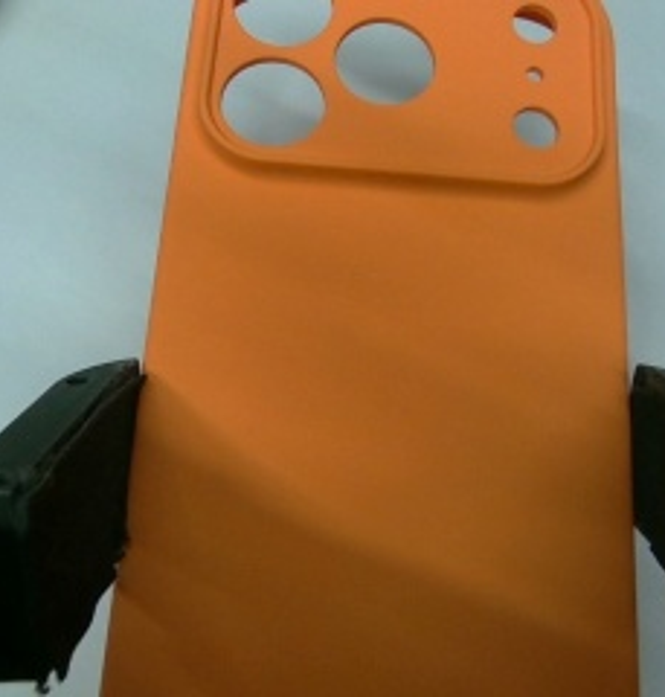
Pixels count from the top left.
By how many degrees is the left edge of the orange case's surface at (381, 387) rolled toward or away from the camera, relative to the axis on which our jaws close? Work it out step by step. Normal (right, down, forward): (0.02, -0.17, -0.99)
Line between the fingertips: (1.00, 0.01, 0.03)
Result: 0 degrees
